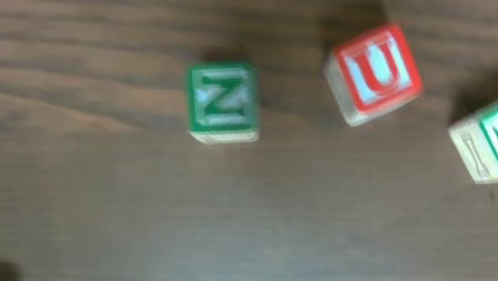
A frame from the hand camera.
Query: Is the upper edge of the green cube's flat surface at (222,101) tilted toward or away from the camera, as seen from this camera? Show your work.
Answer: Normal (right, down, forward): [-0.03, -0.11, -0.99]
Result: Away.
